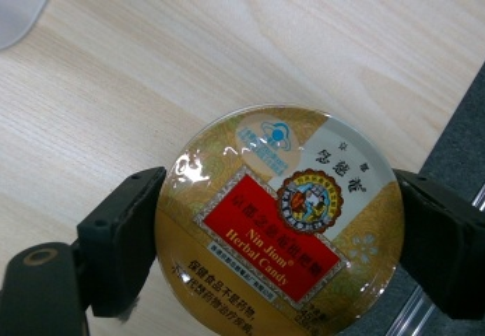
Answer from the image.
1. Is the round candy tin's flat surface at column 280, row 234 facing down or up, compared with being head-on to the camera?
Down
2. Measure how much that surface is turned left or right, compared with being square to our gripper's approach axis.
2 degrees right
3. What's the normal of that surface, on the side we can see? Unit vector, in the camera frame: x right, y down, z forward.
[0.01, 0.12, -0.99]
